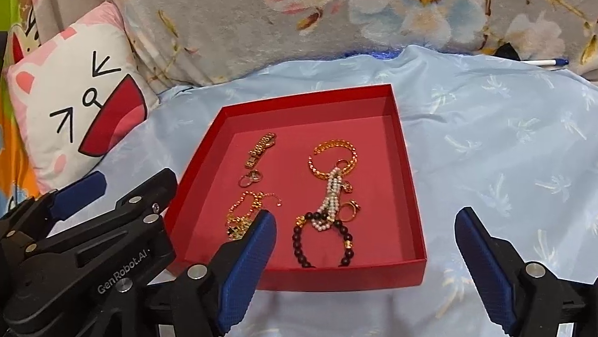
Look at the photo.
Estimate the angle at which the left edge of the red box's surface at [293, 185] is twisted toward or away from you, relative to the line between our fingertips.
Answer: Away by 6 degrees.
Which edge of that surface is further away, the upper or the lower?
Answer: Upper.
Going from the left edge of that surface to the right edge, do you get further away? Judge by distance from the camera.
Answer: Nope.
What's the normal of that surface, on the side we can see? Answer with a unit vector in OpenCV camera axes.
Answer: x=-0.26, y=-0.68, z=-0.68
